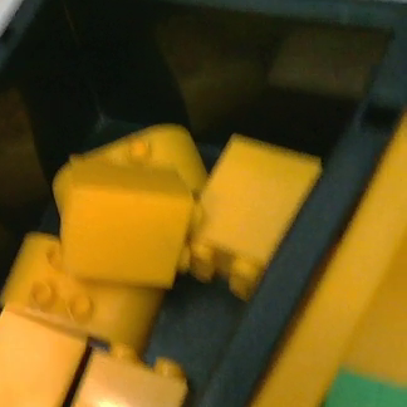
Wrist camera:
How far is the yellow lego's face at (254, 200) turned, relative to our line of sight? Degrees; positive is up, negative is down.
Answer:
27
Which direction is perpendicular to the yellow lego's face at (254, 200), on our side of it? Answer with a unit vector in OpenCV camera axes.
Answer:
(-0.03, -0.45, -0.89)
